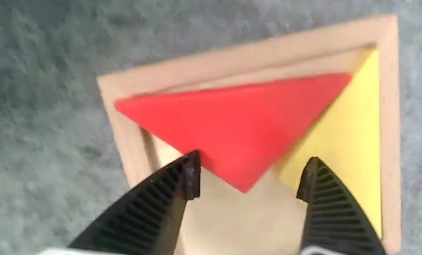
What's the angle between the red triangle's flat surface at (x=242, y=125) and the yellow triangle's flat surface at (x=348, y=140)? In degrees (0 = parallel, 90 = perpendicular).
1 deg
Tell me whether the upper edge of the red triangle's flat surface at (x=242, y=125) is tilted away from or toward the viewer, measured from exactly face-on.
toward
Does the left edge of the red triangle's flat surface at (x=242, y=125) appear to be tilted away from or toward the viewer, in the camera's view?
toward
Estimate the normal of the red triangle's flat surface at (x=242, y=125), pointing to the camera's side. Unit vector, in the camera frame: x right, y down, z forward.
x=0.12, y=0.33, z=-0.94
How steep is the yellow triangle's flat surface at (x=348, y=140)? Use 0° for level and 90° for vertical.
2 deg
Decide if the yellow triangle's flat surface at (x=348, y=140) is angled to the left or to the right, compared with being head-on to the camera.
right
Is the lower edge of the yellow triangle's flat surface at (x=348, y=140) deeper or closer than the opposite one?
deeper
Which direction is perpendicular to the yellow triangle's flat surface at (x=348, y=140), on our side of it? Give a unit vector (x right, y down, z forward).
x=0.13, y=0.31, z=-0.94
